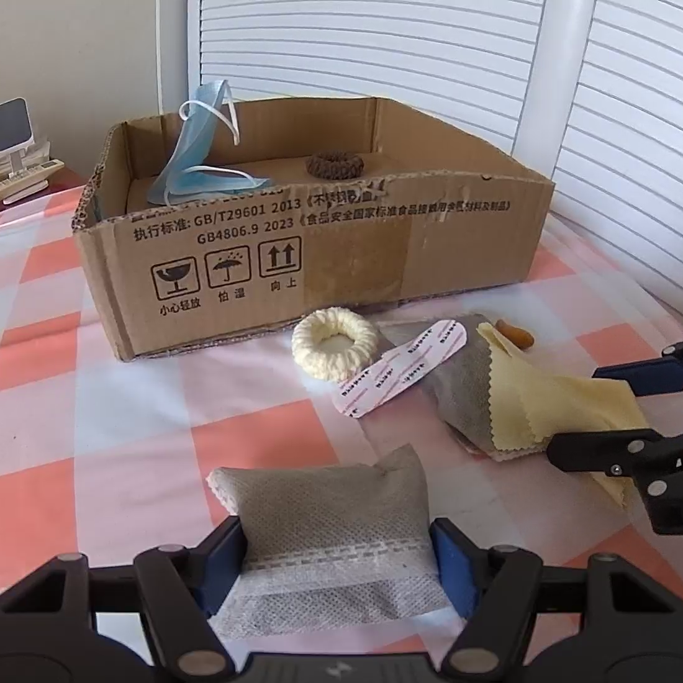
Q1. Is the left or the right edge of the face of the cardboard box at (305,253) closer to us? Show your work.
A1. Normal (right, down, forward): x=0.36, y=0.63, z=-0.69
Result: The left edge.

